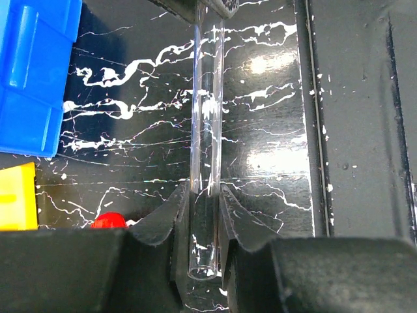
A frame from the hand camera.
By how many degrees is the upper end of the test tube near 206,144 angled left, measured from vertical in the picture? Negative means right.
-2
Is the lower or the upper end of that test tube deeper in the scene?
Upper
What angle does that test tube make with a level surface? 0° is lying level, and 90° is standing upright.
2°
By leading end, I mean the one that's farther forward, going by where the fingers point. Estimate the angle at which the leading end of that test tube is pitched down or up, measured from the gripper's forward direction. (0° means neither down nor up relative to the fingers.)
37° up
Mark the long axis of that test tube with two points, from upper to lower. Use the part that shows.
211,1 and 202,280
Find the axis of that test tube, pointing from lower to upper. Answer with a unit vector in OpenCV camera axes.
x=0.03, y=-1.00, z=0.07
